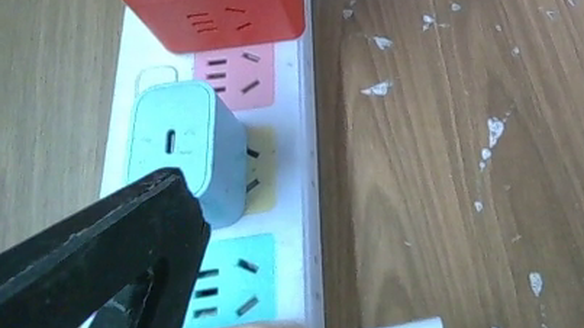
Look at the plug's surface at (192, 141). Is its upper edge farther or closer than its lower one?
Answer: Farther
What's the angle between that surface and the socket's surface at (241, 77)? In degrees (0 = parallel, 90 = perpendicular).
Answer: 6 degrees
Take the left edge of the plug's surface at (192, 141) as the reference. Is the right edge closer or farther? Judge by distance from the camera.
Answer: Closer
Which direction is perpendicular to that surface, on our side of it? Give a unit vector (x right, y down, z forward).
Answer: [-0.23, -0.25, -0.94]
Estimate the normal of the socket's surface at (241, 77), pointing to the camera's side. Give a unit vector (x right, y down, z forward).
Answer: [-0.19, -0.17, -0.97]
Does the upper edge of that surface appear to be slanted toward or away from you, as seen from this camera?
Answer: Away from me
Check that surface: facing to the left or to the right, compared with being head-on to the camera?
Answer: To the left
